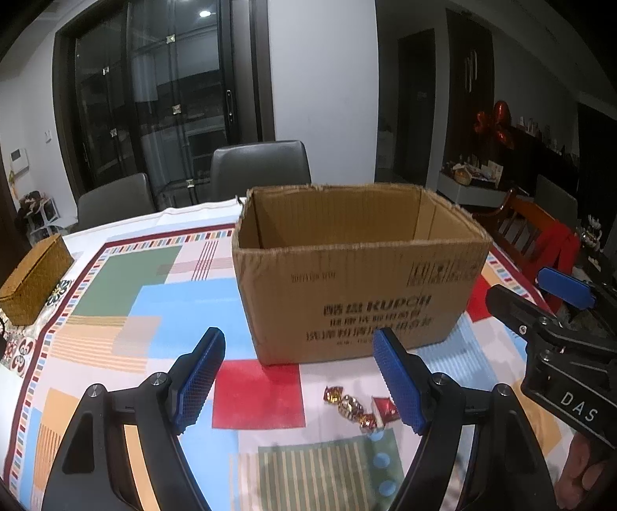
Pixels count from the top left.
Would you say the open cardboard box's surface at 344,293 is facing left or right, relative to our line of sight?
right
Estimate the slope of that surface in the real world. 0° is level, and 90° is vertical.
88°
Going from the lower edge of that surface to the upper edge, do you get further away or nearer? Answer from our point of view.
nearer
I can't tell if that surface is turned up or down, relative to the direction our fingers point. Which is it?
down
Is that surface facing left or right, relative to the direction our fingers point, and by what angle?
3° right
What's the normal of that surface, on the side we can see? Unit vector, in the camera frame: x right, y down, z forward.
[0.08, 0.56, -0.83]
